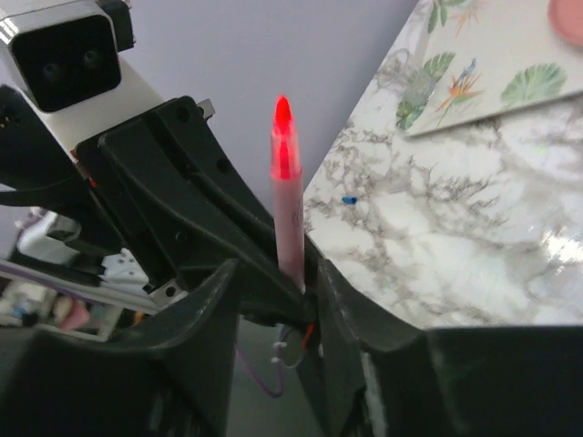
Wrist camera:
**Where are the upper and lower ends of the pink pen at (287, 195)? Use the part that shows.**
(282, 96) and (292, 291)

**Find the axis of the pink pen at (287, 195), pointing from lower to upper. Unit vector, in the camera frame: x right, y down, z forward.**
(-0.03, -0.69, -0.72)

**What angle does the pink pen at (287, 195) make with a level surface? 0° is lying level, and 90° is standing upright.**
37 deg

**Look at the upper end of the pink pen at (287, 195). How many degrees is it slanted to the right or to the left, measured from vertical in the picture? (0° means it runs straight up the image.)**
to the left by 3 deg

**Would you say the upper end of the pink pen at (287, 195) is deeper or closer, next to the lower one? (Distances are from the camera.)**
closer

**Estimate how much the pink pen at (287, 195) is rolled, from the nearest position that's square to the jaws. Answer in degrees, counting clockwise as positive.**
-1

